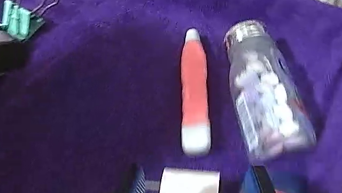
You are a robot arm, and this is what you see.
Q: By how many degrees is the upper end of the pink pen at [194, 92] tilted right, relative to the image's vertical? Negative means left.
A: -2
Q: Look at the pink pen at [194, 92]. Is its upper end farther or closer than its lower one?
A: farther
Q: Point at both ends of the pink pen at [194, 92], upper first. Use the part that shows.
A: [191, 28] and [197, 155]
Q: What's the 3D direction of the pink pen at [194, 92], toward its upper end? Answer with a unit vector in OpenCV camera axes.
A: [0.00, -0.85, 0.53]
